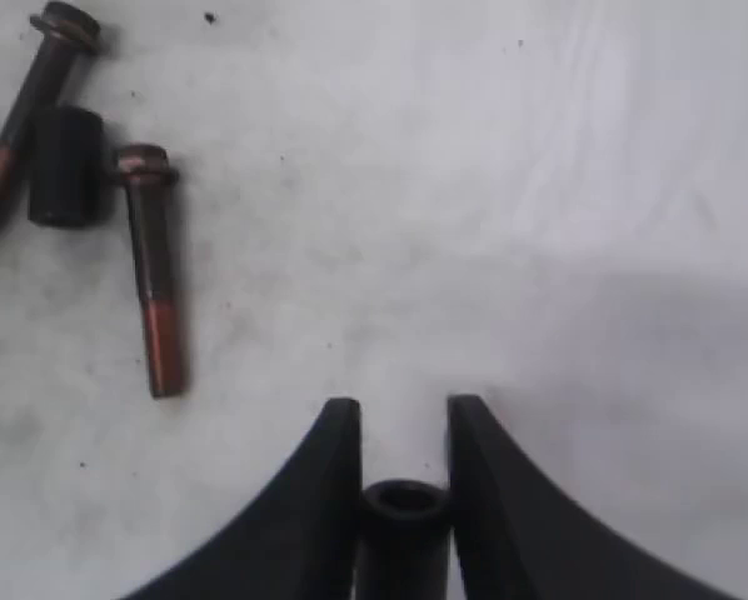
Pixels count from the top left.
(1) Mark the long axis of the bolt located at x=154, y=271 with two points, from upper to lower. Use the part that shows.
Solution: x=139, y=144 and x=169, y=396
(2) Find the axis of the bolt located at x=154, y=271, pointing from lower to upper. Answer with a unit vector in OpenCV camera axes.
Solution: (-0.16, -0.98, 0.10)
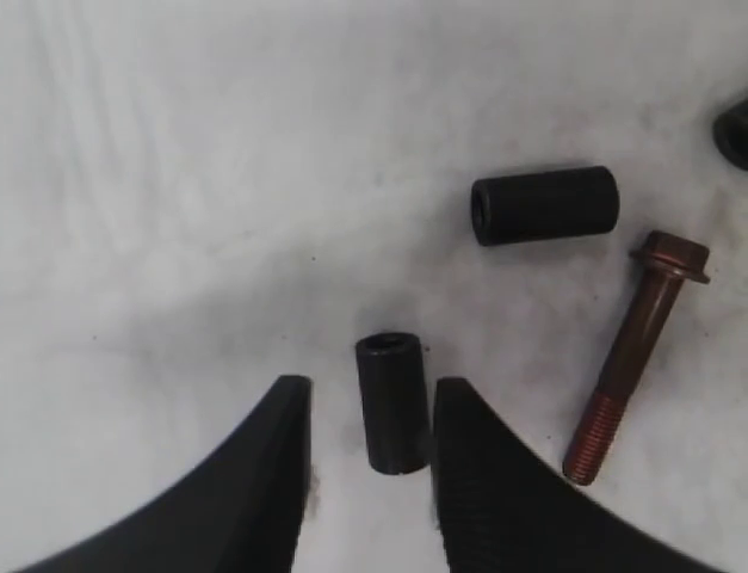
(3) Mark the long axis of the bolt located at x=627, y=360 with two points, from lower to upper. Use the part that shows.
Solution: x=575, y=483 and x=680, y=237
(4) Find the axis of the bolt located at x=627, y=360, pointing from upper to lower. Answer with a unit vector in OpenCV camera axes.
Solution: (-0.32, 0.93, 0.20)
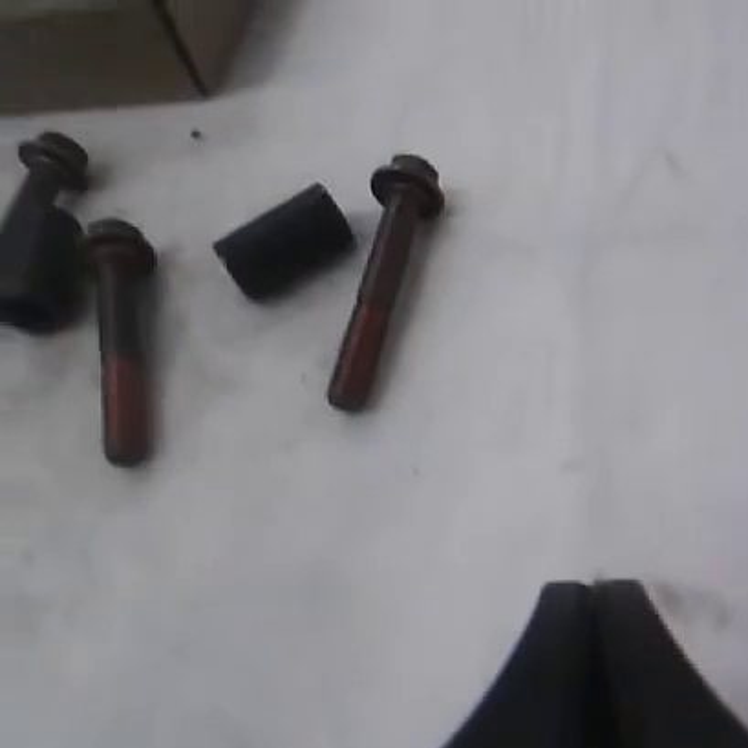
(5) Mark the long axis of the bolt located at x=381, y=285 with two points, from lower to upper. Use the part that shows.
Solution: x=342, y=410 and x=420, y=158
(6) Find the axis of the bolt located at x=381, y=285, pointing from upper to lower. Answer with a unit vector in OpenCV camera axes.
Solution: (-0.25, 0.85, -0.47)
